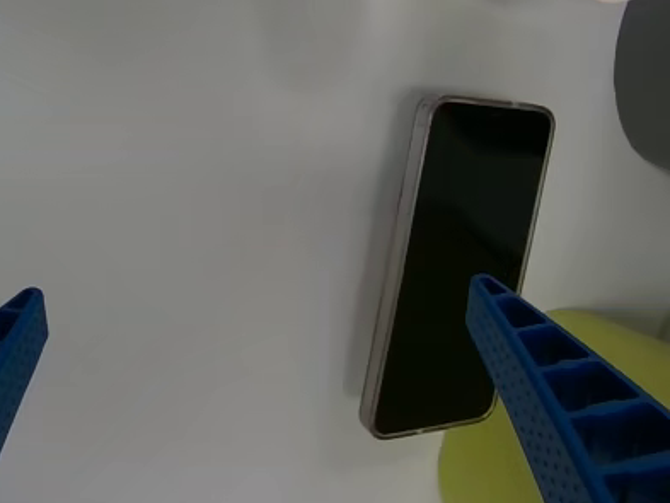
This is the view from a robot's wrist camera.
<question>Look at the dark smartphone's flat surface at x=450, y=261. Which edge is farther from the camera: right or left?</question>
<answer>right</answer>
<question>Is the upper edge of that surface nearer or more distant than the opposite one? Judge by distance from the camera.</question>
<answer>nearer</answer>
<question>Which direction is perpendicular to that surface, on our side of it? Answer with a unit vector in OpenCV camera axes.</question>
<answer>[0.53, 0.35, -0.77]</answer>
